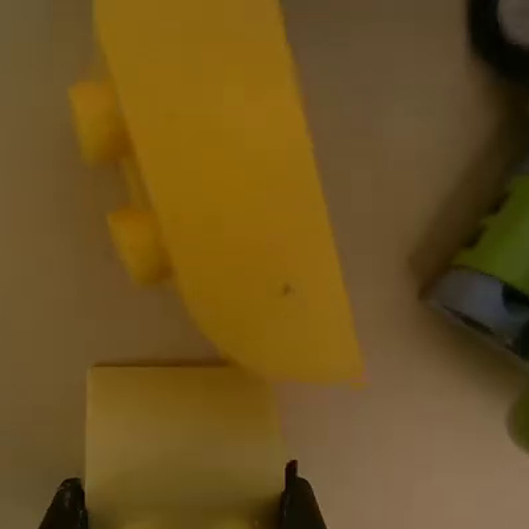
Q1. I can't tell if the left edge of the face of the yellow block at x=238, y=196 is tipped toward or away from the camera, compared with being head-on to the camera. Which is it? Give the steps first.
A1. Normal (right, down, forward): x=0.31, y=0.16, z=-0.94
Result: Toward

